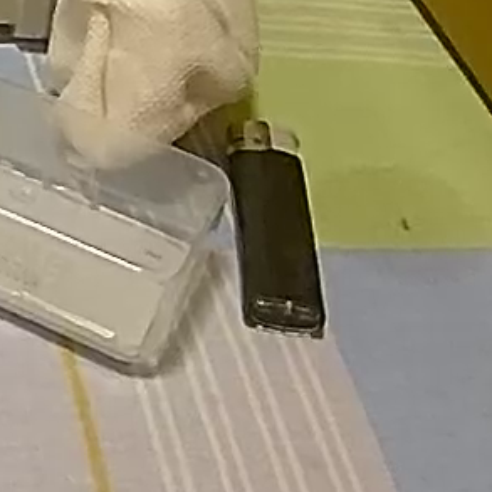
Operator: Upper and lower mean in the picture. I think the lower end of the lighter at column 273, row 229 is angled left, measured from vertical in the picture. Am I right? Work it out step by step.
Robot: Ends: lower column 287, row 339; upper column 256, row 121
Result: no
